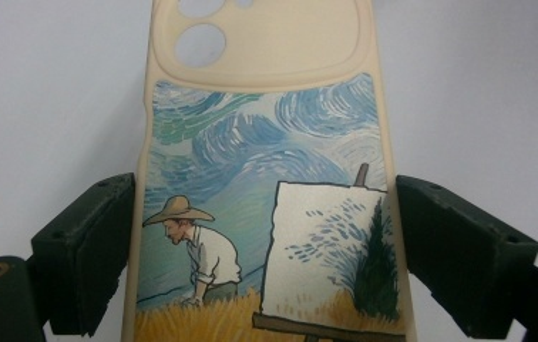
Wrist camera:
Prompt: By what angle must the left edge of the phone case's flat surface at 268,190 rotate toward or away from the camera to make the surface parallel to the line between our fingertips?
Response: 0 degrees

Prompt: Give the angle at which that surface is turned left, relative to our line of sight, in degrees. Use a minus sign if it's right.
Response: -5

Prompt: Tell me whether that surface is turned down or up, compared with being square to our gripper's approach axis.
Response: Up

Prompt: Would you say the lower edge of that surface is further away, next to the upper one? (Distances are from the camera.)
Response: No

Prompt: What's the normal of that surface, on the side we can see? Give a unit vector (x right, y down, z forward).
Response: [0.09, -0.32, -0.94]

